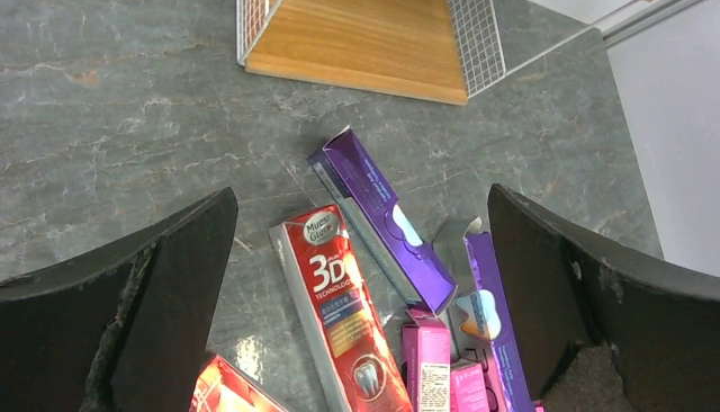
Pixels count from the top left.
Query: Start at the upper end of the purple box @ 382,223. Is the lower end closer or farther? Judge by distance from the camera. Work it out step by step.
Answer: Ends: lower 442,310; upper 327,142
Axis, upper to lower (right, down, forward): [0.56, 0.82, 0.15]
Result: farther
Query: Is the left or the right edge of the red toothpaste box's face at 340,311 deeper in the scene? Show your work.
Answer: Normal (right, down, forward): [0.53, -0.21, -0.82]
Result: right
